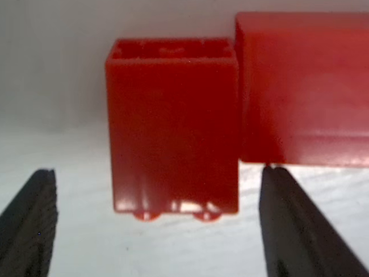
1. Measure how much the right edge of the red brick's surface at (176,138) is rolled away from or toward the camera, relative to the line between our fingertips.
toward the camera by 5 degrees
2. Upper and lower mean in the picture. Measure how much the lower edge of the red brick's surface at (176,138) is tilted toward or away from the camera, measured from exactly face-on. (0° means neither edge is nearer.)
away from the camera by 32 degrees
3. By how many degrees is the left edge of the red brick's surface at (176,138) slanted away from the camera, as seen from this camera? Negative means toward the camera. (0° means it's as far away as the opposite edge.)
3
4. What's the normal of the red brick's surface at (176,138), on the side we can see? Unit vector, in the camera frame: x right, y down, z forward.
x=-0.02, y=0.54, z=-0.84
